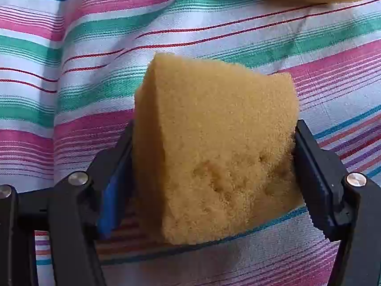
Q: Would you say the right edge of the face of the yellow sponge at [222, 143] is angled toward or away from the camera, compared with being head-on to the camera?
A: away
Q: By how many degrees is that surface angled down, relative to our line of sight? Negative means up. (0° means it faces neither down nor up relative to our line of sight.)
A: -10
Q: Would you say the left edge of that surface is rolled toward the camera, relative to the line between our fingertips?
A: yep
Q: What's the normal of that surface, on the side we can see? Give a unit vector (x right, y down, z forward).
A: [0.30, -0.16, -0.94]
